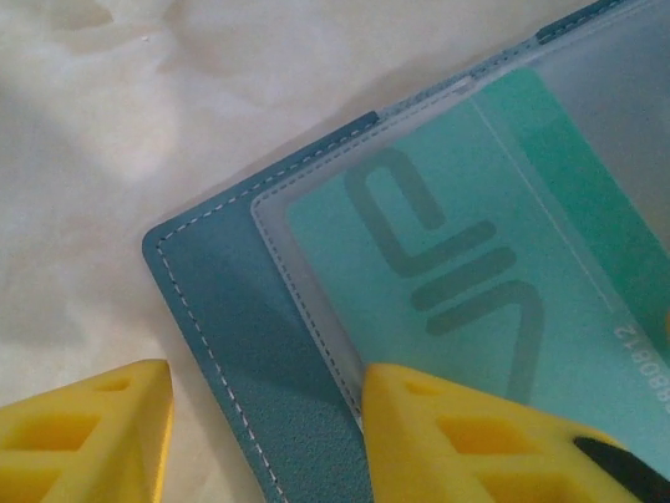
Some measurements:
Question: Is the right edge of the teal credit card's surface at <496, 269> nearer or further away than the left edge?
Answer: further away

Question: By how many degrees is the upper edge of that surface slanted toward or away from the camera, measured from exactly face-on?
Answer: away from the camera by 5 degrees

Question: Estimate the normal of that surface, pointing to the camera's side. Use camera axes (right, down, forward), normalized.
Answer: [0.11, -0.11, -0.99]

